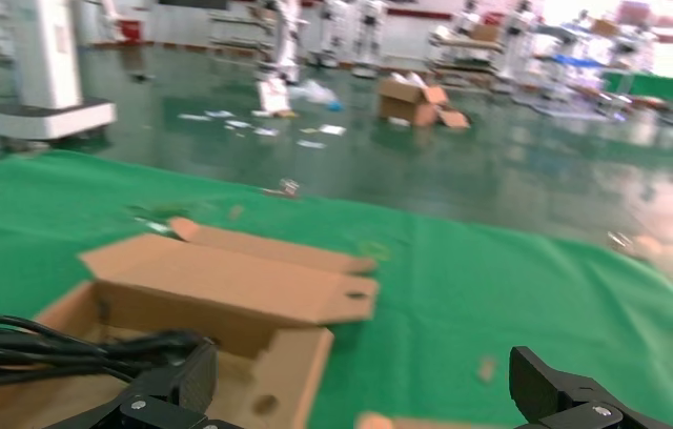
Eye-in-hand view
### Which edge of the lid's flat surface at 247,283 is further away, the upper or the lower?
the upper edge

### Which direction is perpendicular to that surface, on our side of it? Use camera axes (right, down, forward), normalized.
[0.14, -0.97, -0.18]

